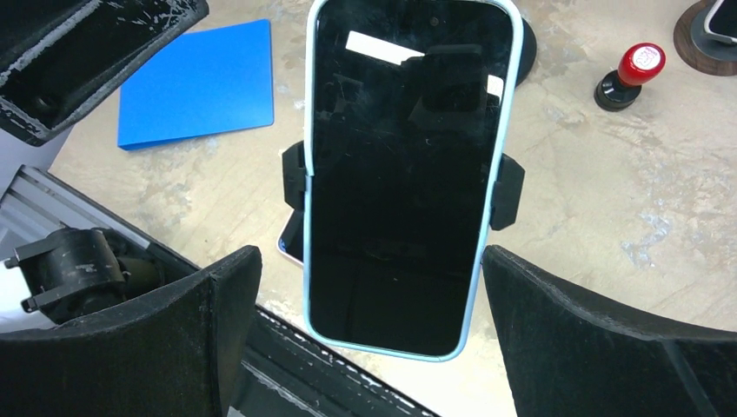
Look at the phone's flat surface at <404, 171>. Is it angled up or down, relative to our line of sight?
Down
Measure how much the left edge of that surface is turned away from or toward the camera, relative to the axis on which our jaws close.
7 deg away from the camera
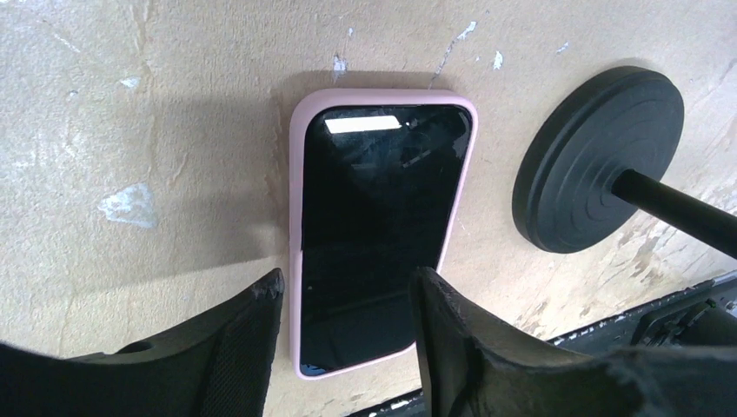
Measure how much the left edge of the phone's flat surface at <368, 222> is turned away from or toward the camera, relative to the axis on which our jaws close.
23 deg toward the camera
